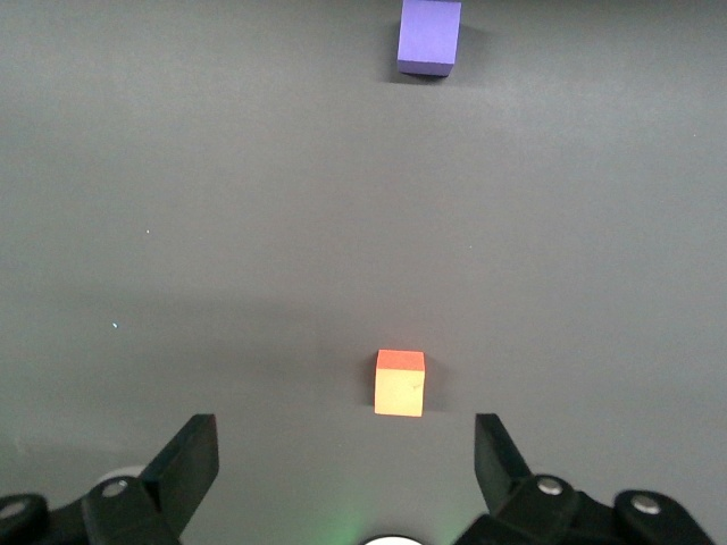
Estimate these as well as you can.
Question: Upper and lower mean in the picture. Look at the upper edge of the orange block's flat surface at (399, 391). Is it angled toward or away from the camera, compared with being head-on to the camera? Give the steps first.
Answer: Normal (right, down, forward): x=0.01, y=0.20, z=-0.98
Result: Toward the camera

